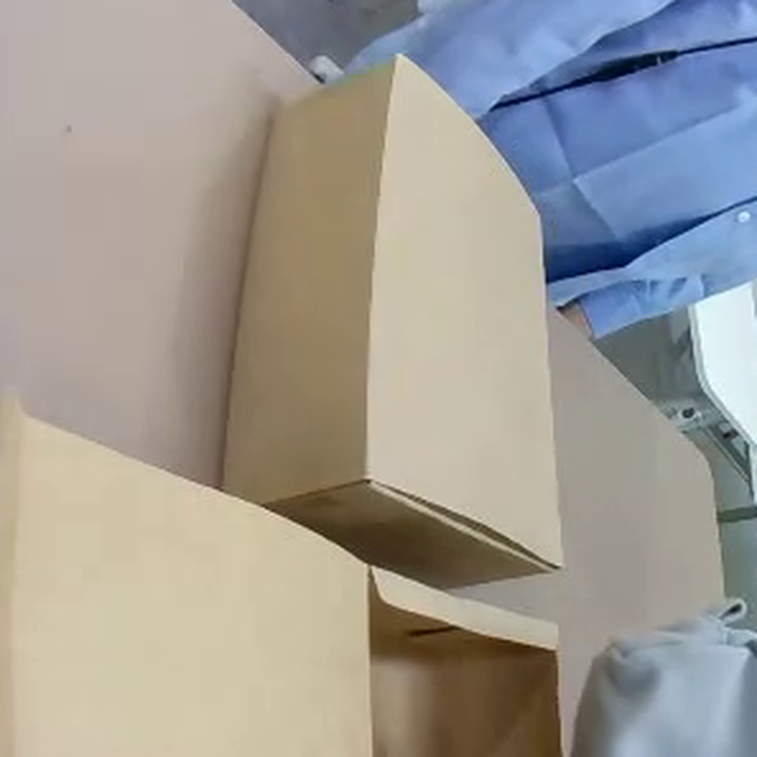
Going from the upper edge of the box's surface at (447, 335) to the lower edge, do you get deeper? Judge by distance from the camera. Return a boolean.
False
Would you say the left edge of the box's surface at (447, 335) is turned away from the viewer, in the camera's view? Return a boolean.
False
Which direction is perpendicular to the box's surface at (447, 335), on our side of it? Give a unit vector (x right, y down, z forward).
x=0.81, y=-0.24, z=-0.54
